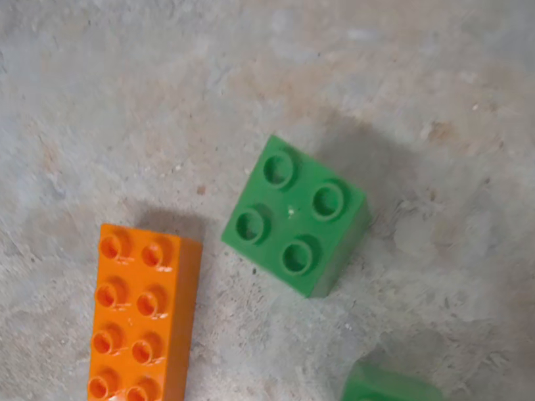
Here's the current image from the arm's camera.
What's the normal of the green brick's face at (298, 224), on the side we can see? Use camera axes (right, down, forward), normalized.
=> (-0.25, -0.17, -0.95)
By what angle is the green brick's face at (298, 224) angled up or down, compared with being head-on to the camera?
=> 7 degrees up
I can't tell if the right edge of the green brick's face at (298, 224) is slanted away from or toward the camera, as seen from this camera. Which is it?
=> Toward
